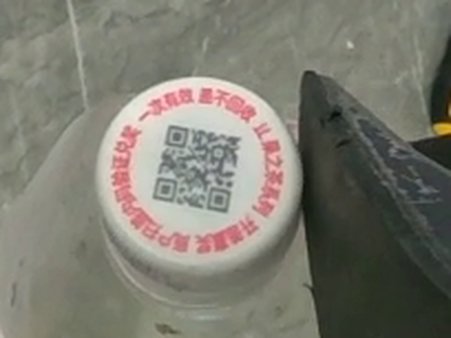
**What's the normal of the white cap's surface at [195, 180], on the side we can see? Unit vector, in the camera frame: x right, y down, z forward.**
[0.03, -0.25, -0.97]

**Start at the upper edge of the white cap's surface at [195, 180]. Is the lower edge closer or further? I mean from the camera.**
closer

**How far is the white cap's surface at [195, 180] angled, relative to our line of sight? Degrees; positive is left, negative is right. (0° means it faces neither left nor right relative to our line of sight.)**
0

